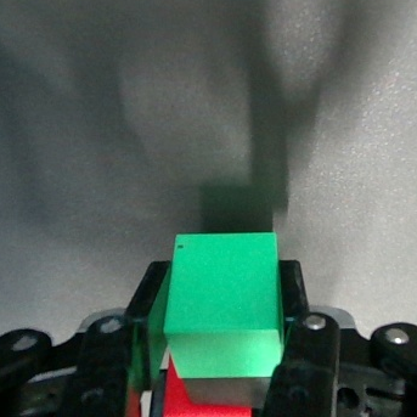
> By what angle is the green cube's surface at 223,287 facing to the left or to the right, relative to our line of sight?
9° left
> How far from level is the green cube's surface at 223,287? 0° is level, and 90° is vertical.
87°
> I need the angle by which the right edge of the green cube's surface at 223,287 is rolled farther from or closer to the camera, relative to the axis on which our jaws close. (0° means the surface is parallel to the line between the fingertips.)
3° closer
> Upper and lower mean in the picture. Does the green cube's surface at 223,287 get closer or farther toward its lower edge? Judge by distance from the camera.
closer
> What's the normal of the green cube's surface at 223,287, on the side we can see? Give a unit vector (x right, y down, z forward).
[-0.14, -0.66, -0.74]
